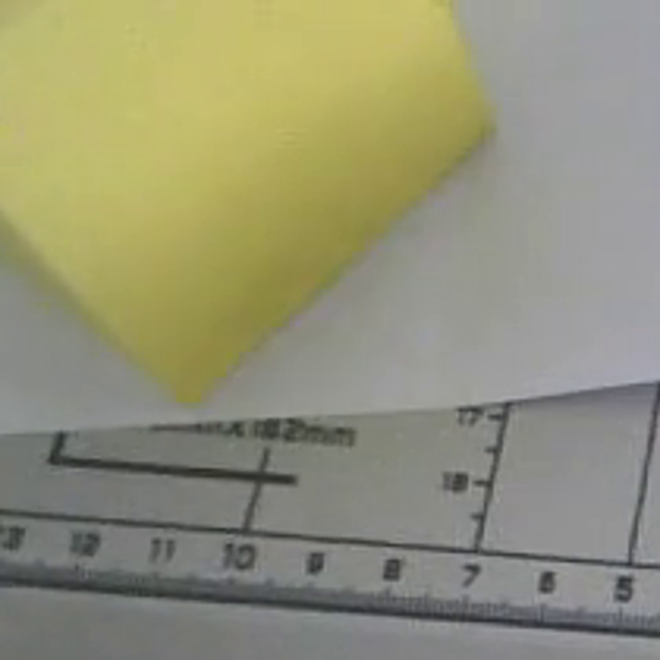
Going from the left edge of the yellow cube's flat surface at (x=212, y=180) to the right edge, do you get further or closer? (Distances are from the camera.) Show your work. Normal (right, down, forward): (0.62, 0.52, -0.59)
Result: further
